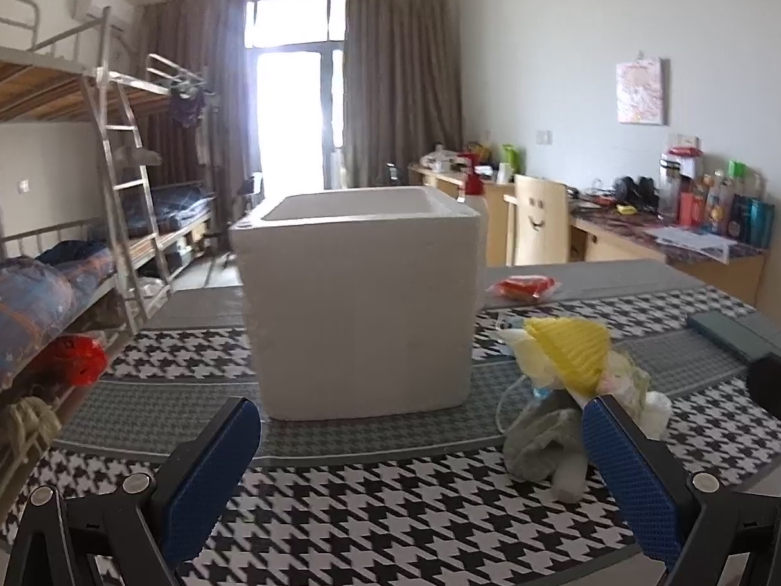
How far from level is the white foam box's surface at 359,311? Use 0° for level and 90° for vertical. 89°
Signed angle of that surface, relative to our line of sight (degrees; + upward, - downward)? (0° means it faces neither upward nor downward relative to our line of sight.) -25
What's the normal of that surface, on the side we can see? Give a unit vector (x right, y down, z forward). x=0.11, y=0.37, z=-0.92
